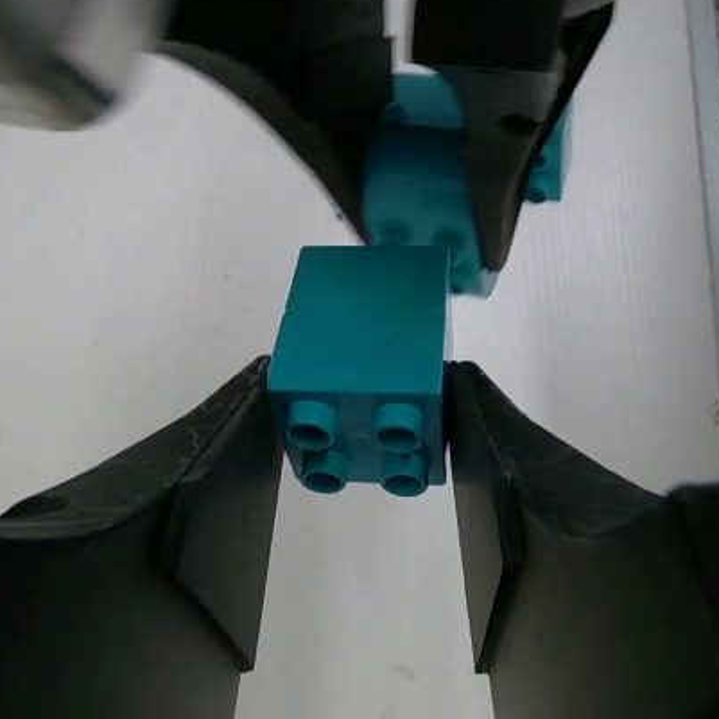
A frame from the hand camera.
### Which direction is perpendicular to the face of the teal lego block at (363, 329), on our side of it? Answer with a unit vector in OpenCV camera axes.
x=-0.11, y=-0.62, z=-0.78

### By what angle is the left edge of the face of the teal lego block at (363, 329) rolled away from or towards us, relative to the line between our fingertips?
away by 4 deg

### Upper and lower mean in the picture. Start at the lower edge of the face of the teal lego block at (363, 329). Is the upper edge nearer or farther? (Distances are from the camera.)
farther

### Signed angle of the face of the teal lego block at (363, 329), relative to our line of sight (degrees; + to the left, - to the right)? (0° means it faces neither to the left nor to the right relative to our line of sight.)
8

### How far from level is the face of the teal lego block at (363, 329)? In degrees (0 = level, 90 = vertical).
30 deg

